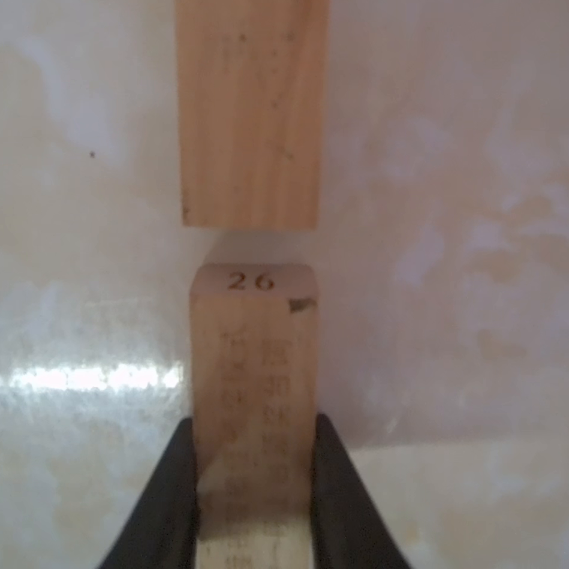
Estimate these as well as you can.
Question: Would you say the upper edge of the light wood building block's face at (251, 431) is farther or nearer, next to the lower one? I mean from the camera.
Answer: Nearer.

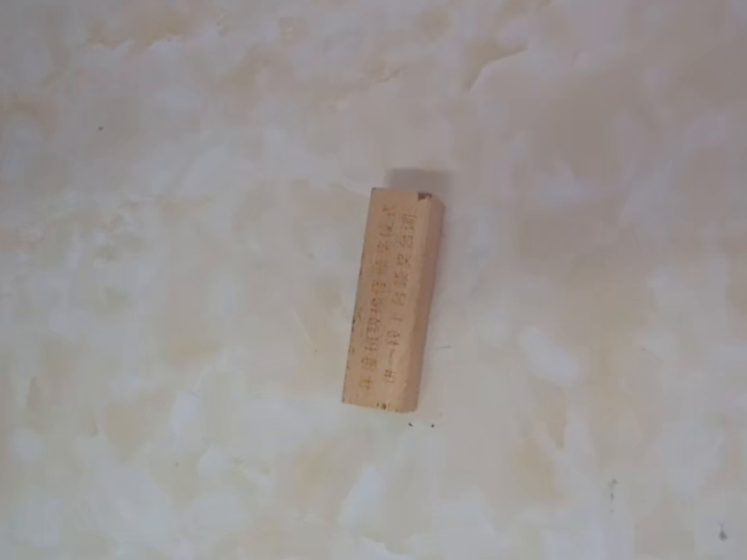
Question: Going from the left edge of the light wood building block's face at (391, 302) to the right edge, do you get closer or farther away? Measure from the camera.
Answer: Closer.

